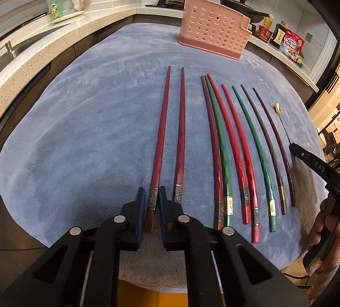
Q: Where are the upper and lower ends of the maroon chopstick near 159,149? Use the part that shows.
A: 169,66 and 147,232
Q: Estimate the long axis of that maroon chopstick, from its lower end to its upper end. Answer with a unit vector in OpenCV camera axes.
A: (0.08, -0.89, 0.45)
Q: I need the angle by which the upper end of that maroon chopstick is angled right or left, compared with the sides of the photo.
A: Right by 7 degrees
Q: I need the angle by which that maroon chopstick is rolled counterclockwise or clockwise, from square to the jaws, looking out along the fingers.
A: Clockwise by 11 degrees
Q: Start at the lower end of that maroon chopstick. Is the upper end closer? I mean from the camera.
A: No
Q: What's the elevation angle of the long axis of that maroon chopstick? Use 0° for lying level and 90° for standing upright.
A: 0 degrees
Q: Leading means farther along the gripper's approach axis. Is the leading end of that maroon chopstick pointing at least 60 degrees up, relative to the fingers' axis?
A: No
